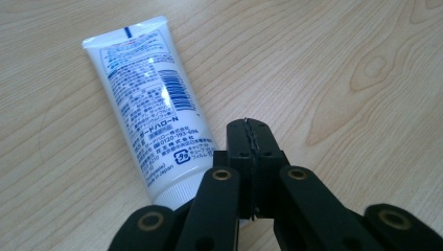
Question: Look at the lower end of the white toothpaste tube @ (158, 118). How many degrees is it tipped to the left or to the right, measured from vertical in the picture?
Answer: 23° to the right

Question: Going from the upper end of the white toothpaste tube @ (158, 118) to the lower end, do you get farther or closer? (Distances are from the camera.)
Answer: closer

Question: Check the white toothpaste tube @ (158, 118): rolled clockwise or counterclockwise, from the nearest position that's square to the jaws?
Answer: counterclockwise

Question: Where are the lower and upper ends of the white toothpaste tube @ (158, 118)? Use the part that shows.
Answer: (194, 199) and (120, 28)

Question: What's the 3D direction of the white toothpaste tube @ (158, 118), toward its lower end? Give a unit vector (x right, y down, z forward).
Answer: [0.45, 0.81, -0.37]

